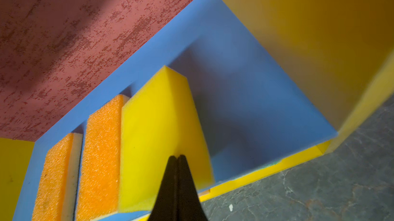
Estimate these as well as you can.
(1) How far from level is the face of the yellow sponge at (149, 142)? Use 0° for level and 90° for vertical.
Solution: 8°.
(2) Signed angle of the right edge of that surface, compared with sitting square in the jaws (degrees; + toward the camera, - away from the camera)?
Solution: 44
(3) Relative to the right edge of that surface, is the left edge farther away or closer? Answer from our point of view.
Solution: Farther away.
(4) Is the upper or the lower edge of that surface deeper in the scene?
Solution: Upper.
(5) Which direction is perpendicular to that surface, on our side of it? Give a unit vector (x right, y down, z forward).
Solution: (-0.60, -0.23, -0.77)
